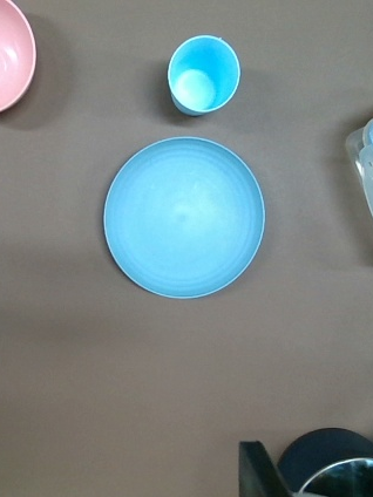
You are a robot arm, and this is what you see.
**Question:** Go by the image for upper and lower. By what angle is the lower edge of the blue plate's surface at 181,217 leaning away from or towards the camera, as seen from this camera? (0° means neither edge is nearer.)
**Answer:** 0°

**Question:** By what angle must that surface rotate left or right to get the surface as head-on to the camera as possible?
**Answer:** turn it 6° left

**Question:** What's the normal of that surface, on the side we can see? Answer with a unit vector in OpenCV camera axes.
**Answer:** (0.12, 0.07, -0.99)

